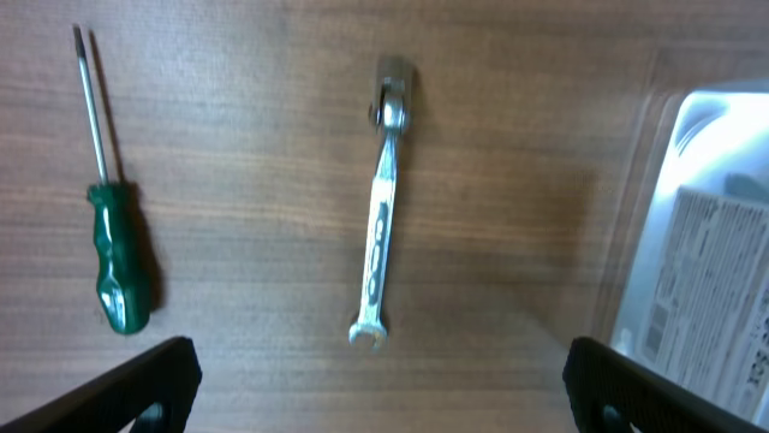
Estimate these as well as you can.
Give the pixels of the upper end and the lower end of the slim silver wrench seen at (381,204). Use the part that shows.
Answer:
(395,57) and (368,348)
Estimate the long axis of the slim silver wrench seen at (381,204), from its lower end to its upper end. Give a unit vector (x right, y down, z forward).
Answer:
(0.09, -0.90, -0.43)
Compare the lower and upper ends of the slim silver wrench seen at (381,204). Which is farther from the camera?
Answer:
the lower end
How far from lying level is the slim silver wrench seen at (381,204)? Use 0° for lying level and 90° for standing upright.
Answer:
11°
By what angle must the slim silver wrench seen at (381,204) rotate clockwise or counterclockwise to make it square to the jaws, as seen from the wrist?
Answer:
turn it counterclockwise by 5°
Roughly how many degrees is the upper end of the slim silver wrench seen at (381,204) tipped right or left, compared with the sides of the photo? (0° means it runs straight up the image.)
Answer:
right by 5°
